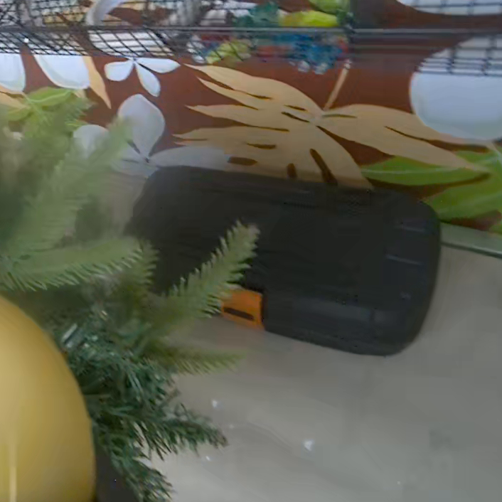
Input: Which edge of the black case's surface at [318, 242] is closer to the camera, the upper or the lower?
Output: lower
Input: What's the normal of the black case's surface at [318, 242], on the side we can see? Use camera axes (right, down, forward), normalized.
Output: (-0.01, -0.59, -0.81)
